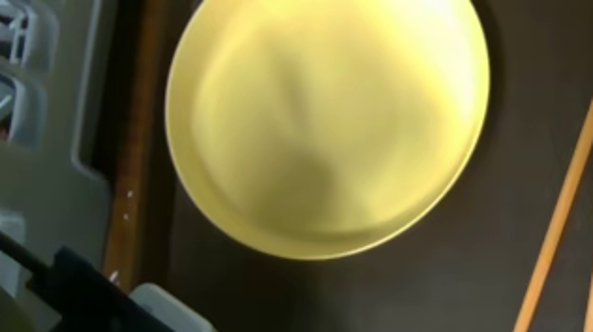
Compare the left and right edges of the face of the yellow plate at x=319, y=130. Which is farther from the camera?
the left edge
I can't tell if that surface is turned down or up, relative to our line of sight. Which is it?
up
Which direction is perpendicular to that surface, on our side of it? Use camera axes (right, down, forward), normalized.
[-0.37, -0.29, -0.88]
